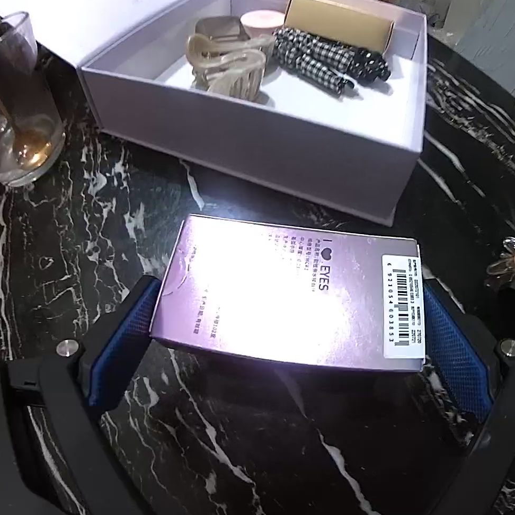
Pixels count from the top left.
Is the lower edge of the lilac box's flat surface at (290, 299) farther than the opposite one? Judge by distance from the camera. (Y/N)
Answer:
N
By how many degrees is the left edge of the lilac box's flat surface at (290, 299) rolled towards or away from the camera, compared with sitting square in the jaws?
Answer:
0 deg
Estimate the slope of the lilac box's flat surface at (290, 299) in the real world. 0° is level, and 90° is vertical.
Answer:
3 deg
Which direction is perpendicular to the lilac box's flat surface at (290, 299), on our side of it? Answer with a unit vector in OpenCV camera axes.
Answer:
x=-0.07, y=-0.44, z=-0.89
